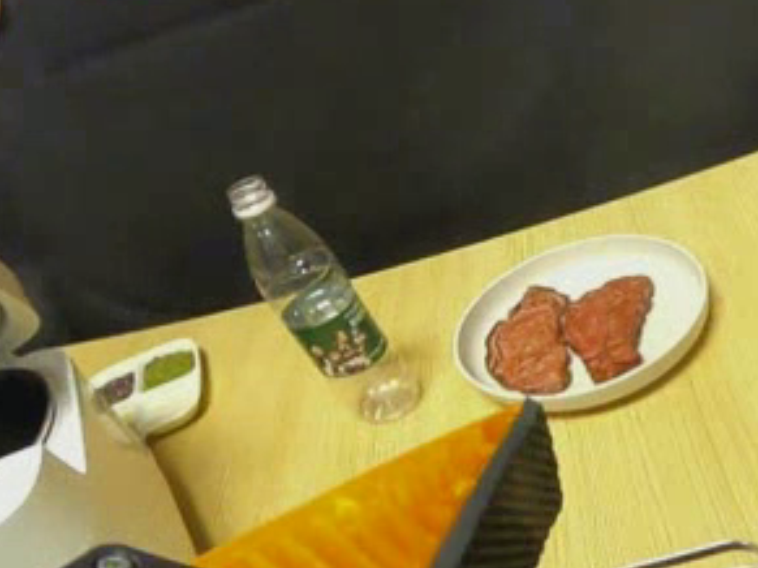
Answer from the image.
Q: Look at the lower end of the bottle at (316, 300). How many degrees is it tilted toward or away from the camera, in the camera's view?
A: 33° away.
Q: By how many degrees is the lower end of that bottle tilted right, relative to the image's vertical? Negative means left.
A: 36
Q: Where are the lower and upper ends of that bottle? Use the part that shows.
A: (405, 413) and (236, 181)
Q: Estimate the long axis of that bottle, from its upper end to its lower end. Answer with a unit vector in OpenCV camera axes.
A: (0.42, 0.72, 0.55)
